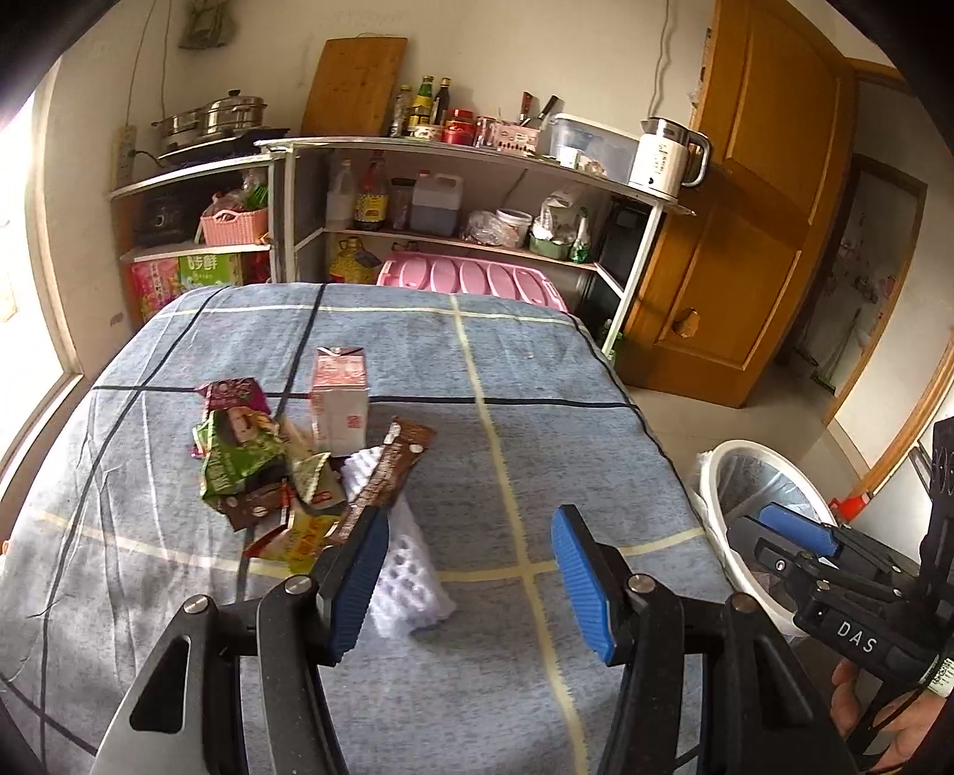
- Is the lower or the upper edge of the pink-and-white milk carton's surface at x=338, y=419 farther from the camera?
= the lower edge
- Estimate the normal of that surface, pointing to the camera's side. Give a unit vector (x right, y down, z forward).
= (0.32, 0.41, -0.85)
